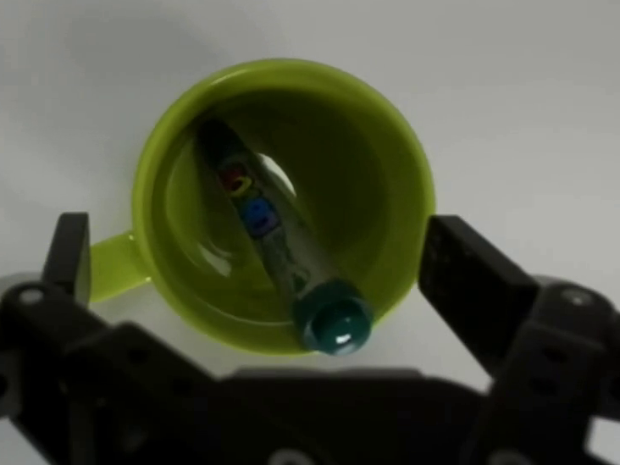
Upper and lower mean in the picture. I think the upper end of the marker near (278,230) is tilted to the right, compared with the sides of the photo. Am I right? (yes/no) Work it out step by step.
Ends: upper (205,122); lower (357,349)
Result: no
